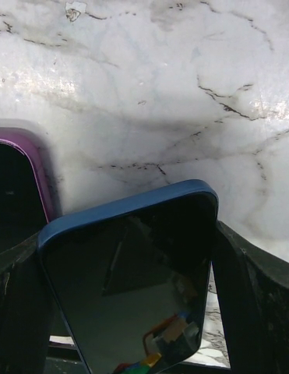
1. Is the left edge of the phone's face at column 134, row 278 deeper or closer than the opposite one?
closer
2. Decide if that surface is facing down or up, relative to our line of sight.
down
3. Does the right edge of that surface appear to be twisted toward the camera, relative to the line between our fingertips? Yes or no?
no
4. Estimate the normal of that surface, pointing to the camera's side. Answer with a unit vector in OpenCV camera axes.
(0.28, 0.53, -0.80)
